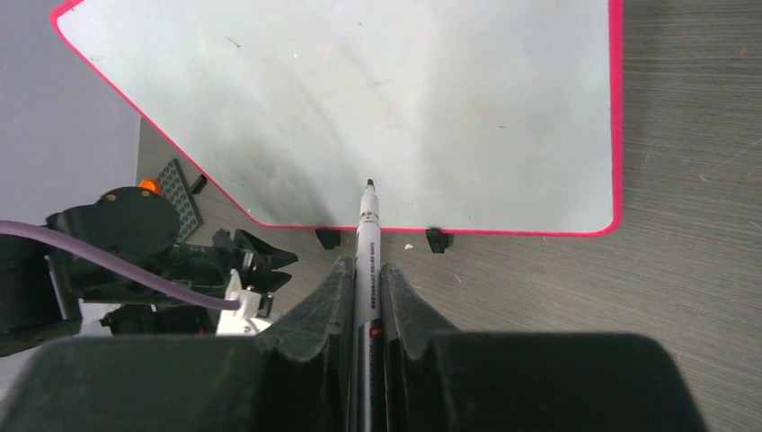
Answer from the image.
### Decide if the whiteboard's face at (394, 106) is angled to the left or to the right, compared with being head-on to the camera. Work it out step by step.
Normal (right, down, forward): [-0.32, 0.79, -0.52]
Result: To the left.

